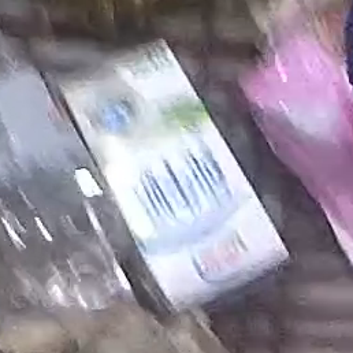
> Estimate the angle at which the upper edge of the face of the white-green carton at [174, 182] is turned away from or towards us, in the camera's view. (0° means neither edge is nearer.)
20° away from us.
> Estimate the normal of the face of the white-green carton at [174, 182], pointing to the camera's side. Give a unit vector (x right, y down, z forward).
(0.08, -0.35, -0.93)
